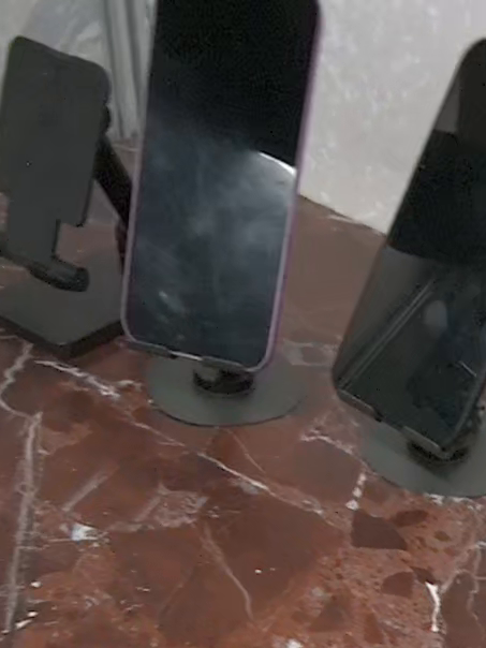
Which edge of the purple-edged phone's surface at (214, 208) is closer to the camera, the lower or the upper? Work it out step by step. Normal (right, down, forward): x=-0.24, y=-0.10, z=-0.97
Result: Lower.
